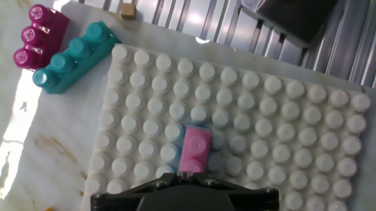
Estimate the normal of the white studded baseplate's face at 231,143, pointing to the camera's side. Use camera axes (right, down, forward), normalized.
(-0.02, -0.02, -1.00)

